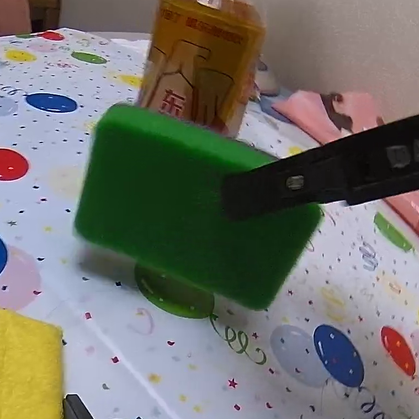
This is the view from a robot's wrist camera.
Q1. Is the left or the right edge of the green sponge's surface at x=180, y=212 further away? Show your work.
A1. Normal (right, down, forward): (-0.11, 0.44, -0.89)
Result: the left edge

